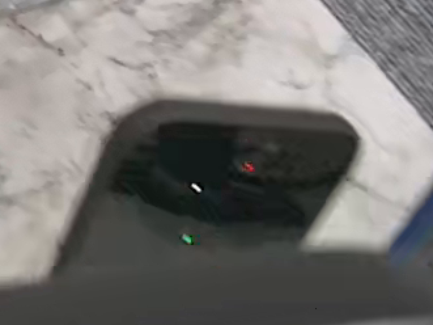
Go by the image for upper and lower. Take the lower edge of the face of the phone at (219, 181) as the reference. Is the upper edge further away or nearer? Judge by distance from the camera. nearer
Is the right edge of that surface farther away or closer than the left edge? farther away
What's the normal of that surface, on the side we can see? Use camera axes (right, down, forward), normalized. (0.46, 0.57, -0.67)
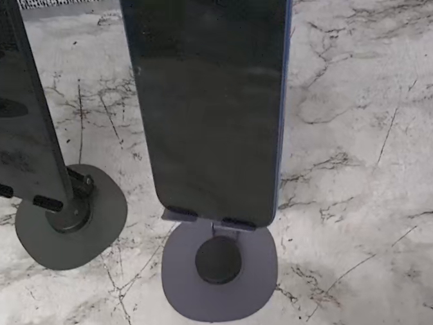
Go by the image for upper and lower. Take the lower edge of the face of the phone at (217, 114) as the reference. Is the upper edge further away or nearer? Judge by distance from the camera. nearer
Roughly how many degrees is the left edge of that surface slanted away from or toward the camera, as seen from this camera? 21 deg away
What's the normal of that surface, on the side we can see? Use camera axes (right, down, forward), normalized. (-0.31, 0.55, -0.77)
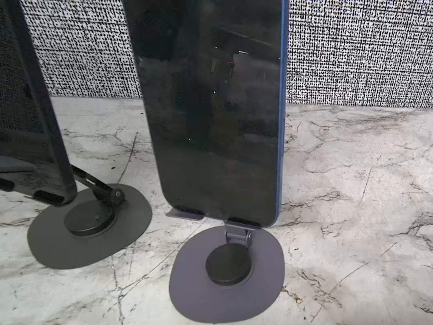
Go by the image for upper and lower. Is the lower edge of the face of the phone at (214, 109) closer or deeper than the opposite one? deeper
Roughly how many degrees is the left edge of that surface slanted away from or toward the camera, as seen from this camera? 29 deg away
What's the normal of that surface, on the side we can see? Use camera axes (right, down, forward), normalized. (-0.47, 0.36, -0.81)
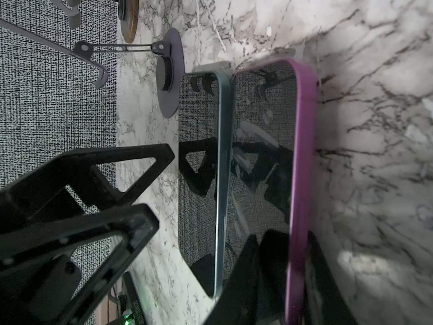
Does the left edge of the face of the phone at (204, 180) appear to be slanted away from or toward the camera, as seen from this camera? away
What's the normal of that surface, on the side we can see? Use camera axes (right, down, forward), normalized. (-0.88, 0.12, -0.46)
